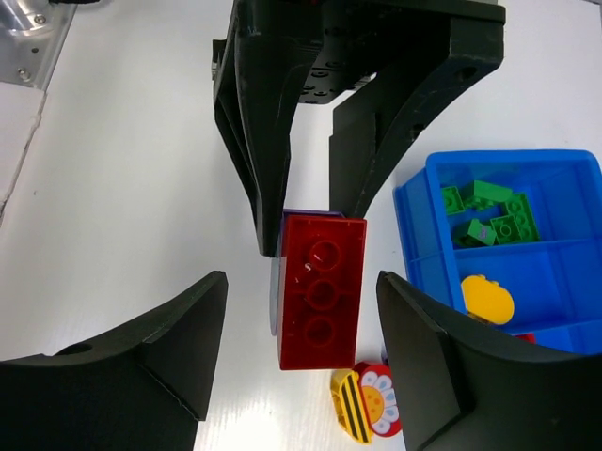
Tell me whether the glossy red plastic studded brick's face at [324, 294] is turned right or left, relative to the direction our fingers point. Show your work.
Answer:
Normal (right, down, forward): (0.16, 0.07, -0.98)
Fingers: (0.00, -0.75, 0.67)
Result: Right
